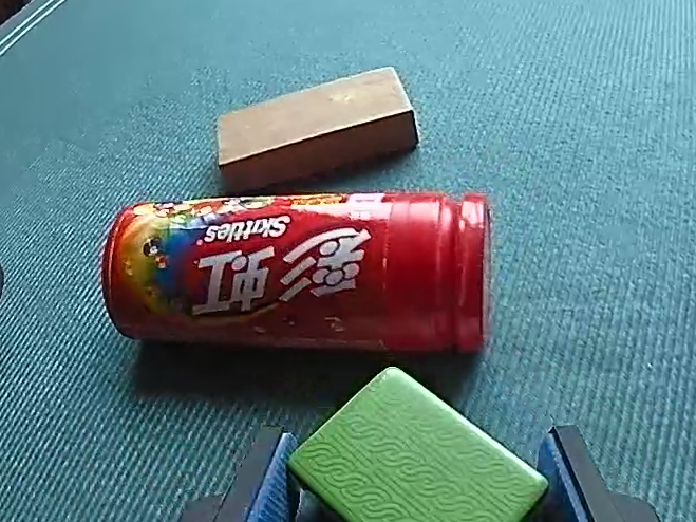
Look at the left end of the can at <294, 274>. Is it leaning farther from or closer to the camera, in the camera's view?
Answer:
Farther from the camera
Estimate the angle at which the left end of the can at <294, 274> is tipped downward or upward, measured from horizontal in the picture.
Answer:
1 degree upward
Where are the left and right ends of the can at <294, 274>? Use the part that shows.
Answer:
<101, 271> and <488, 277>
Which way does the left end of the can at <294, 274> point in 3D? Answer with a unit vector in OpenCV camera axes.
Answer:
x=-0.97, y=-0.01, z=0.24
